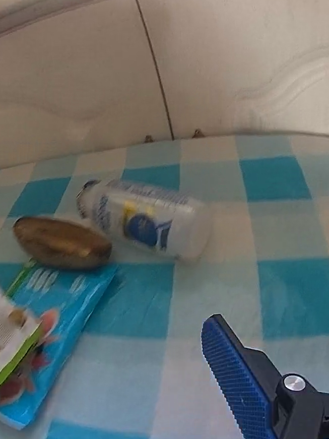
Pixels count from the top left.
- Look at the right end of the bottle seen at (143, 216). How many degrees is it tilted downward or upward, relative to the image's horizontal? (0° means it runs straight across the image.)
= Down by 19 degrees.
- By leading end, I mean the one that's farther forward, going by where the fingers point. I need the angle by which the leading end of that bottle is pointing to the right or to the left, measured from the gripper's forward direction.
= Left by 49 degrees.
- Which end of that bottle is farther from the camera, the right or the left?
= Left.
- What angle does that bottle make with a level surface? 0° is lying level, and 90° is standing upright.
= 3 degrees.
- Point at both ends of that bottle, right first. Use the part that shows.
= (208, 239) and (78, 194)
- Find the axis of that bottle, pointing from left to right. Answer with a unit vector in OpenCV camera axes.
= (0.87, 0.29, -0.40)
